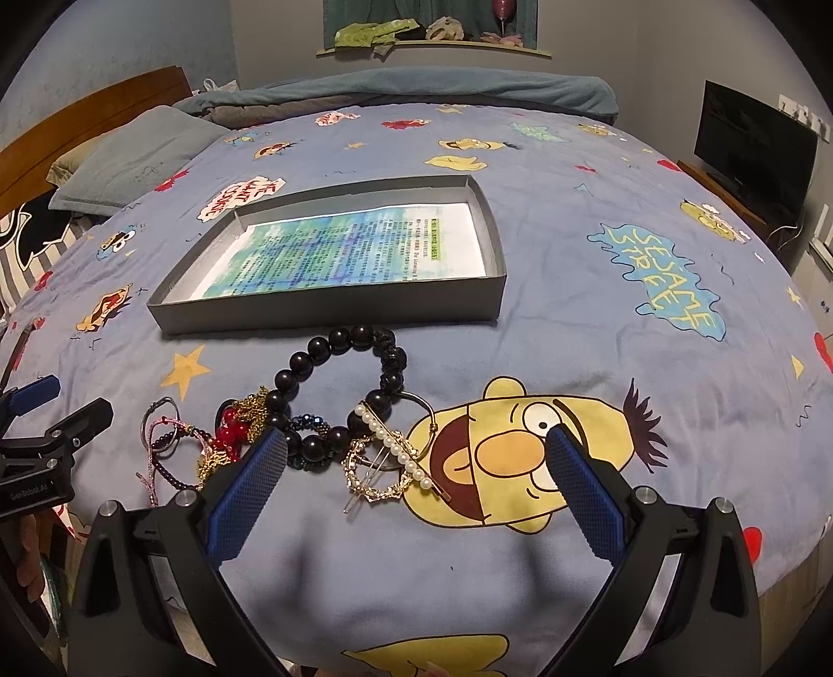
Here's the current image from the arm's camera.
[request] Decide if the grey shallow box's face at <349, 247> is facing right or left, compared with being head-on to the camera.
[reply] left
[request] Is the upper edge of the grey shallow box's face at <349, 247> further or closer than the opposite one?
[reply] further
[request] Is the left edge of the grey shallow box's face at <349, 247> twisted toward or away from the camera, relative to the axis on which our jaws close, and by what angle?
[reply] away by 5°
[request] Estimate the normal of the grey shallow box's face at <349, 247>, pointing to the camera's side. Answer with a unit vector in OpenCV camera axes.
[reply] [-0.08, -0.66, -0.74]
